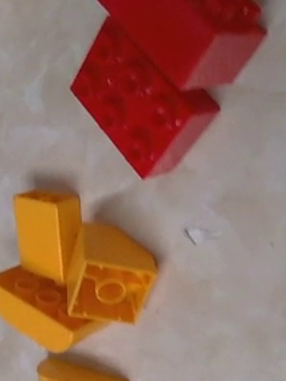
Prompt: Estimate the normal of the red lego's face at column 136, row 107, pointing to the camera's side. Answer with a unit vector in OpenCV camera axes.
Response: x=-0.58, y=0.18, z=-0.80

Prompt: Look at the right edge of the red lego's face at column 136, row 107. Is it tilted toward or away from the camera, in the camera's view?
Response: toward

